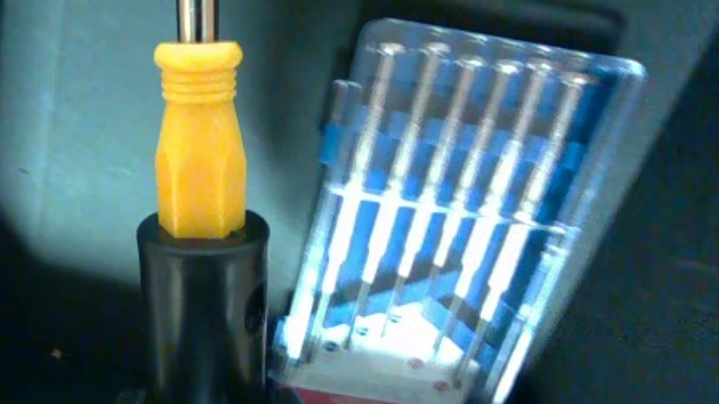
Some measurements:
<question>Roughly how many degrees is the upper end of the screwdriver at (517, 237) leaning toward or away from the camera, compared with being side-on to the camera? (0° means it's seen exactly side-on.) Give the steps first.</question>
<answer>Ends: upper (582, 73); lower (458, 384)
Axis, lower to upper (right, down, forward): x=0.24, y=-0.94, z=-0.23
Result: Toward by 13 degrees</answer>
